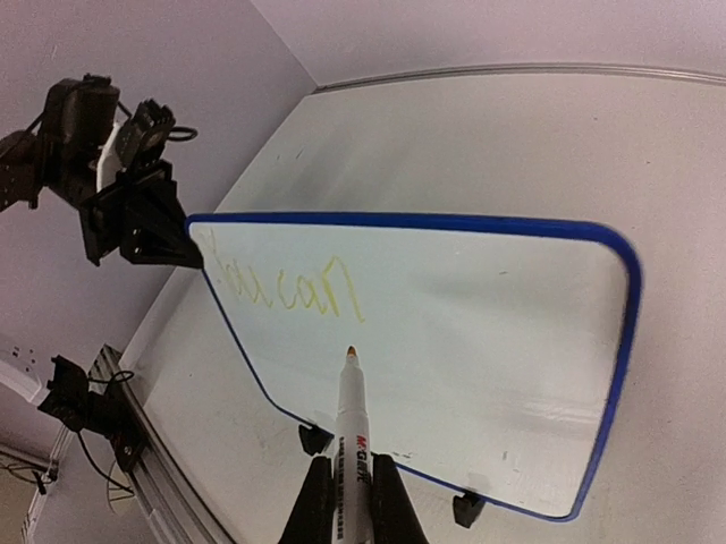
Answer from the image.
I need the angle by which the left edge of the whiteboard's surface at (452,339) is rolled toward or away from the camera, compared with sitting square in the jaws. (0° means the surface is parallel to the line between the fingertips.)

away from the camera by 36°

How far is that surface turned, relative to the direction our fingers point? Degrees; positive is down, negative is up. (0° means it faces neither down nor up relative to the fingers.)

11

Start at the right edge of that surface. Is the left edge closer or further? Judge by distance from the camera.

further

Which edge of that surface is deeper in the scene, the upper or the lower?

the lower edge

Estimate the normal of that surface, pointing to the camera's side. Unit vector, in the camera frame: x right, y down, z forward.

(-0.57, 0.49, -0.66)

